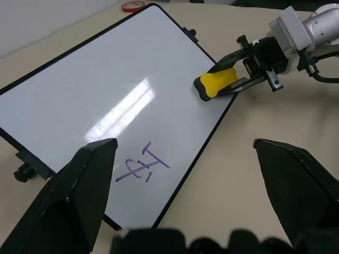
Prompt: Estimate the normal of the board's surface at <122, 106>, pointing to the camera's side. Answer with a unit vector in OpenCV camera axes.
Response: [0.46, -0.36, -0.81]

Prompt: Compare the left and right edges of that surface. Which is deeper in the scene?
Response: Right

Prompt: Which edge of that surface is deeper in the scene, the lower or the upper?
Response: Upper

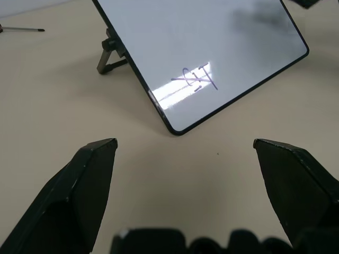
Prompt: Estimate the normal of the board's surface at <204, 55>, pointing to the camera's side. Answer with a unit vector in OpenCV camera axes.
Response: [0.36, -0.18, -0.92]

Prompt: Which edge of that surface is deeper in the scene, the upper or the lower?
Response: Upper

